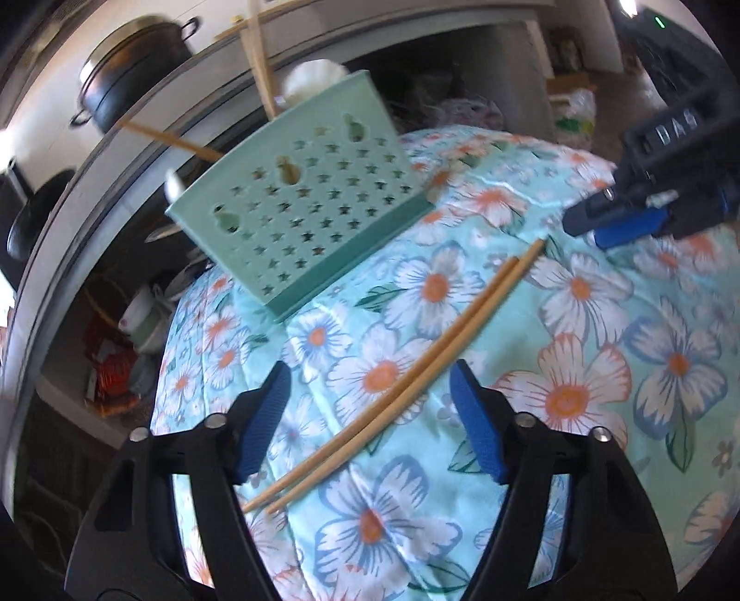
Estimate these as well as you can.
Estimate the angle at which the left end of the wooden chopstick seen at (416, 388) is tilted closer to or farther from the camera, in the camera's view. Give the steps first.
Ends: left (268, 513); right (542, 239)
Axis, right to left (right, down, forward): [-0.72, 0.67, -0.17]
Result: closer to the camera by 7 deg
